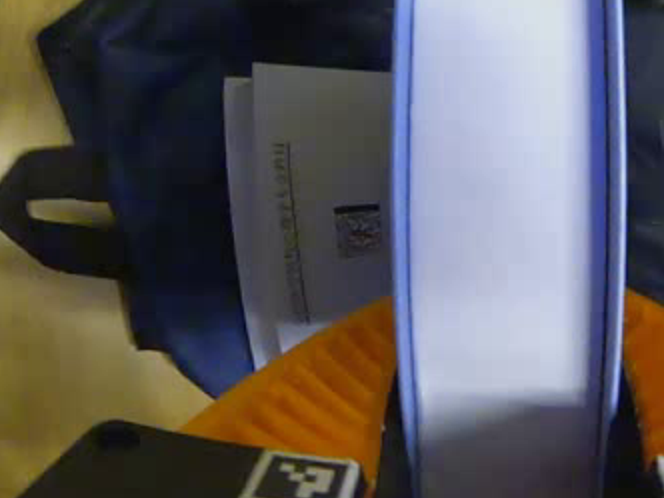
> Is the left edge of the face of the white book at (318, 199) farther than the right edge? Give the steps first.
Normal (right, down, forward): [0.44, 0.16, -0.88]
Result: nope
